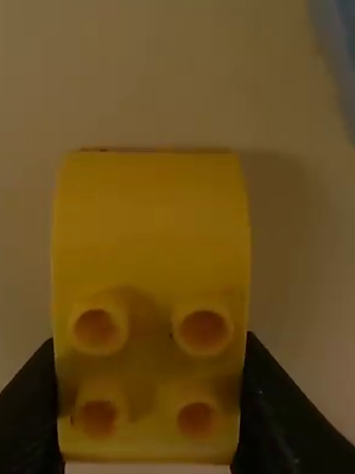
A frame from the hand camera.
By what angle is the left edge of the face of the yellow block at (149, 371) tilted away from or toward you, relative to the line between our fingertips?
0 degrees
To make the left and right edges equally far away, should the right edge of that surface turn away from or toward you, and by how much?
0 degrees
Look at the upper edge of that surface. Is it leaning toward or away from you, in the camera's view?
Toward me
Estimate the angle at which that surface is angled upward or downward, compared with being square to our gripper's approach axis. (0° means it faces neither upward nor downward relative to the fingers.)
Upward by 17 degrees
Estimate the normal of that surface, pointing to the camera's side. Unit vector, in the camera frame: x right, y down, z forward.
[0.06, 0.25, -0.97]
